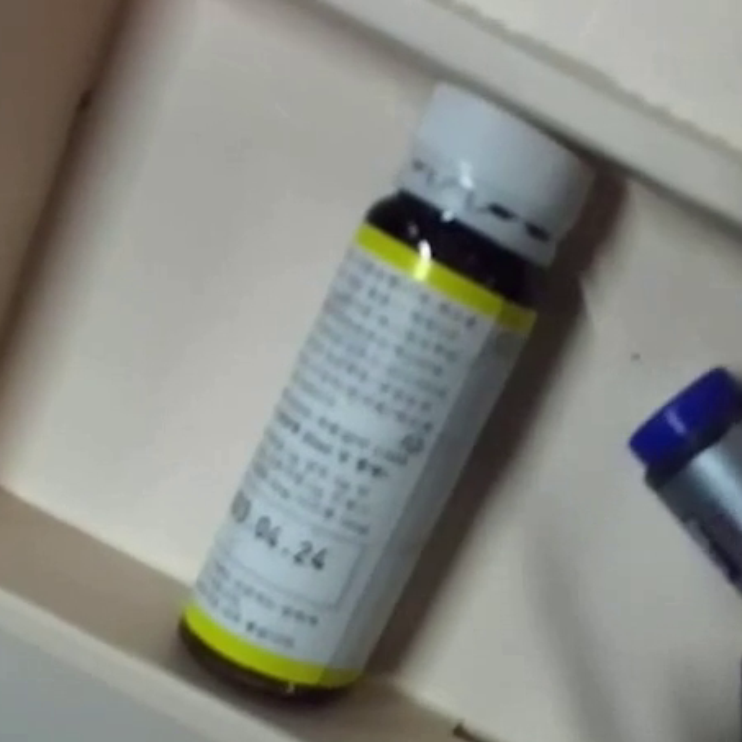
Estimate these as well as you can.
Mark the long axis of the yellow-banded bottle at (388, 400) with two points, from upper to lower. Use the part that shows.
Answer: (521, 116) and (256, 680)
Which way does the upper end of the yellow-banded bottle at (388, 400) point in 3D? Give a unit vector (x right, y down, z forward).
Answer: [0.42, -0.90, -0.11]
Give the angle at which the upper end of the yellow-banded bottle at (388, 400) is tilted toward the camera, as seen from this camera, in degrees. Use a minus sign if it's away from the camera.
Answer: 8
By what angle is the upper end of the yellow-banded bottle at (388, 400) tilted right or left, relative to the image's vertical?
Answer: Right by 25°
